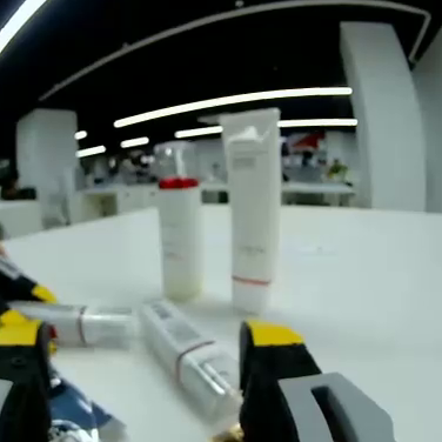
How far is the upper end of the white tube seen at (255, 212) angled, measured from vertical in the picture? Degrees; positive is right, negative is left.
-1
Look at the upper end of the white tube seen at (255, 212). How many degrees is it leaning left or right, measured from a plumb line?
1° left
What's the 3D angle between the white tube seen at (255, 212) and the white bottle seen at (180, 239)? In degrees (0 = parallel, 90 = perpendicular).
3°
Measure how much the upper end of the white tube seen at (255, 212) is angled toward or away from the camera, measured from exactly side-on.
7° toward
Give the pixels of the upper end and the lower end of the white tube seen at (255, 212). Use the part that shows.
(247, 111) and (250, 313)
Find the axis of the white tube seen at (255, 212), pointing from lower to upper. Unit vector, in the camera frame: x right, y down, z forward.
x=-0.02, y=-0.99, z=-0.13
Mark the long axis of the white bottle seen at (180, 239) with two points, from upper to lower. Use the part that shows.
(177, 177) and (182, 300)
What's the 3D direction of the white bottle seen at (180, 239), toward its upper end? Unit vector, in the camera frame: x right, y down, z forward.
x=-0.03, y=-0.98, z=-0.18
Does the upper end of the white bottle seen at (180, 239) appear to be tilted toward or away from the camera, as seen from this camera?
Toward
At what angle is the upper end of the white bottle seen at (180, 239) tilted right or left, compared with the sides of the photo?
3° left
